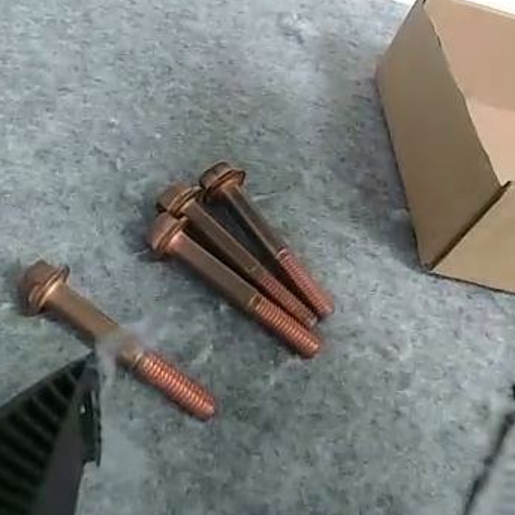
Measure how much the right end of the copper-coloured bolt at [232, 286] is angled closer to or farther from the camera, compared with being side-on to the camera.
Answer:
2° closer
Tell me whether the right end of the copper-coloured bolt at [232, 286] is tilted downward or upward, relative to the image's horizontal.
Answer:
down
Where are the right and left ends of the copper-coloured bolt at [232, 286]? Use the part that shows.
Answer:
[317, 352] and [152, 223]
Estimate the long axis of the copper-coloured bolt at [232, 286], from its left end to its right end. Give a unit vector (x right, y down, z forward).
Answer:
(0.79, 0.61, -0.04)
